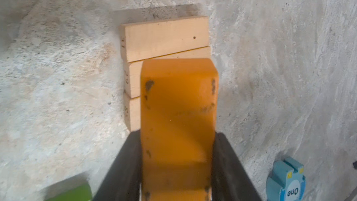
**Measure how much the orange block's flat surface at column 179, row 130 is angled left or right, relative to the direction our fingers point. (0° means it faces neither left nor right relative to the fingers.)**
Right by 4 deg

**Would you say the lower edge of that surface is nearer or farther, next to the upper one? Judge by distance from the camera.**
Farther

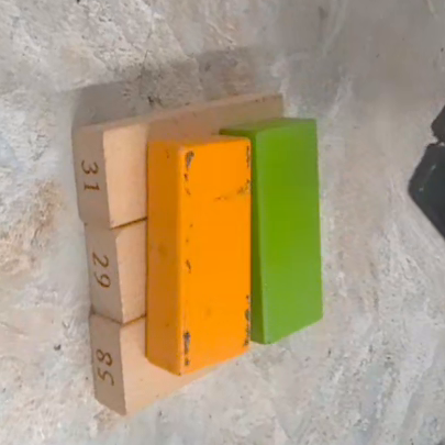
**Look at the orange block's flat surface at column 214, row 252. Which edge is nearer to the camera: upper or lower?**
The upper edge

